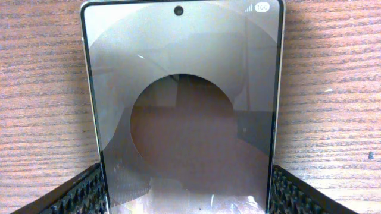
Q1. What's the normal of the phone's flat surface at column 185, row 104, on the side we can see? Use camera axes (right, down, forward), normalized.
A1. [-0.02, 0.24, -0.97]

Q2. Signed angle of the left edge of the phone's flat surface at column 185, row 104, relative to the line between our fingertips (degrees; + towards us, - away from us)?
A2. -1

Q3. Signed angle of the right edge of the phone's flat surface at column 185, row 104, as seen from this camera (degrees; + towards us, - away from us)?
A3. 3

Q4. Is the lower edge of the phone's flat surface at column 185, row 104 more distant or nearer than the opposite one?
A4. more distant

